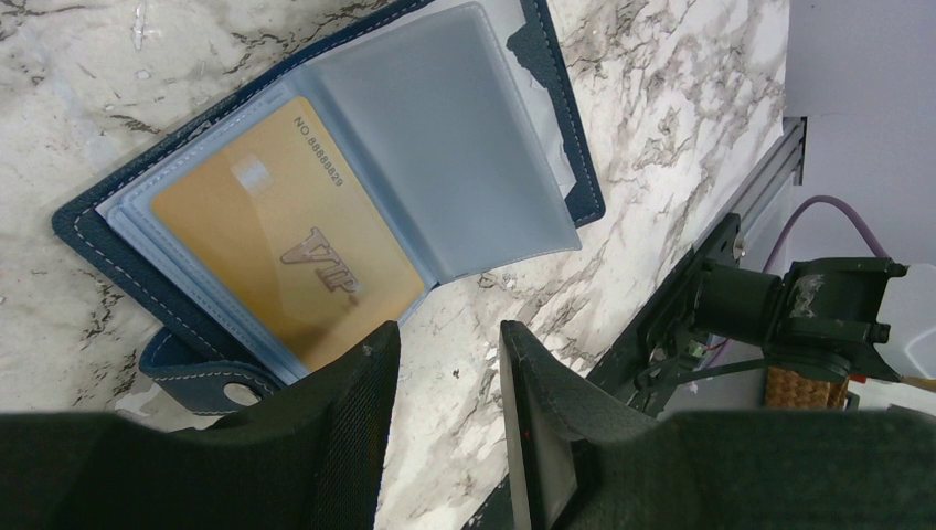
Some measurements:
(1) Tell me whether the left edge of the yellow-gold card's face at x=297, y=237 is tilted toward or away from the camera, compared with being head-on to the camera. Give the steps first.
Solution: Normal (right, down, forward): x=0.70, y=0.19, z=-0.69
Result: Toward
